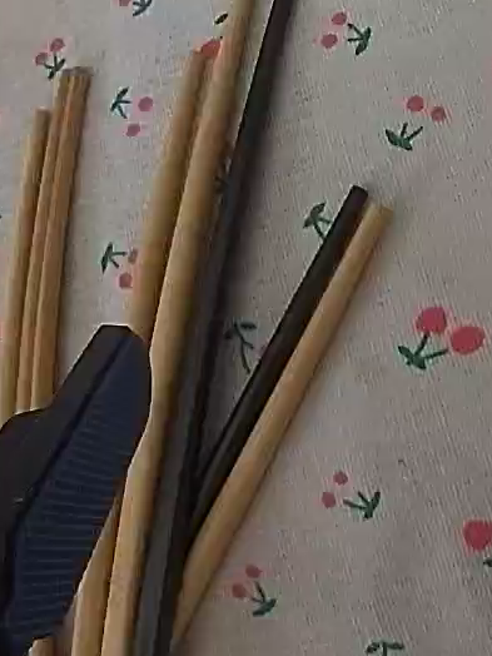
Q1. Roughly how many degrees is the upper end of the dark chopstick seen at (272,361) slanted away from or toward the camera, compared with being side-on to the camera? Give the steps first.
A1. Ends: upper (363,187); lower (182,533)
Axis, lower to upper (right, down, forward): (0.46, -0.88, -0.09)
Result: 7° toward the camera

